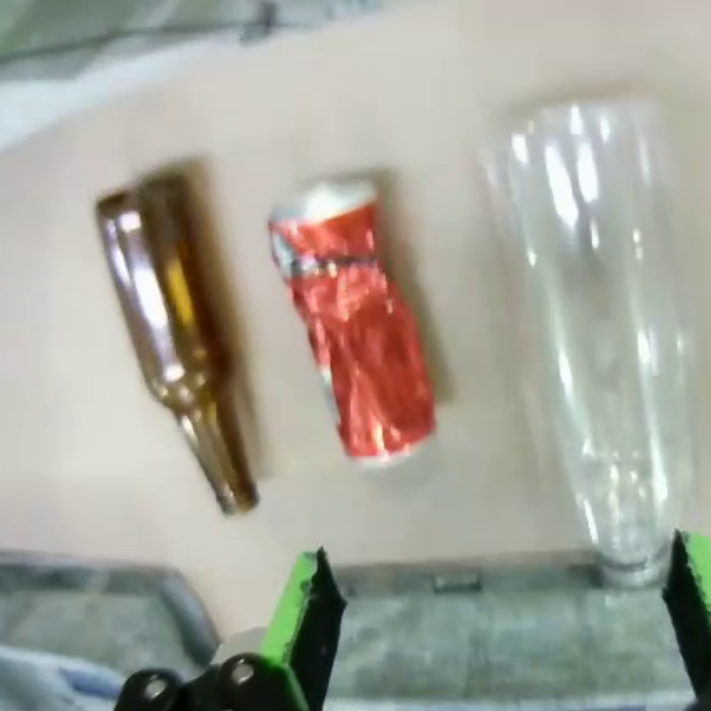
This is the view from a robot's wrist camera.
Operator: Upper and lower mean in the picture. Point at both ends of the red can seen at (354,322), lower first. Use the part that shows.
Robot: (403,456) and (307,187)
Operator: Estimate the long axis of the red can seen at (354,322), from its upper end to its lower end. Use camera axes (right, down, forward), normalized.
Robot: x=0.33, y=0.88, z=0.34
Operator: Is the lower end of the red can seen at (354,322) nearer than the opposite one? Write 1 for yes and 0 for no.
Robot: 0
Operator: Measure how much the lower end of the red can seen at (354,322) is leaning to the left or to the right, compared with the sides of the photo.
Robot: 20° right.
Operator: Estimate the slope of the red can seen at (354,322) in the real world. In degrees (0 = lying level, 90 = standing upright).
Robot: 3°.
